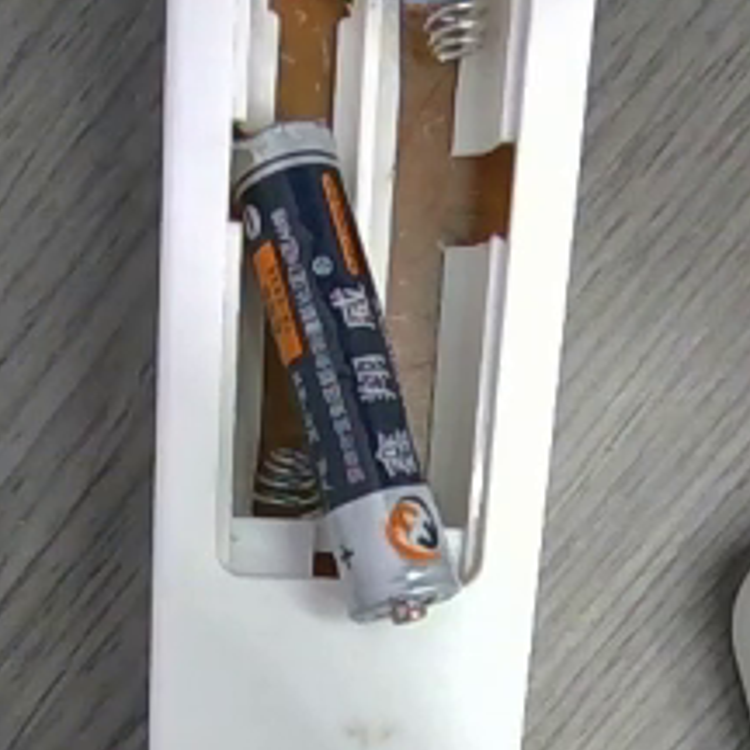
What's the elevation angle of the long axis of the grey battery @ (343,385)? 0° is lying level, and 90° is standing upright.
14 degrees
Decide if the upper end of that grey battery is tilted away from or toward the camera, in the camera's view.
Away from the camera
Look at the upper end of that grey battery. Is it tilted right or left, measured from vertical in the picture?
Left
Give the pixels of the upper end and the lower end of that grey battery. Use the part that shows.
(274,126) and (407,621)
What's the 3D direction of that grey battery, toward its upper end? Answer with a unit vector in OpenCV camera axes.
[-0.26, -0.95, 0.18]
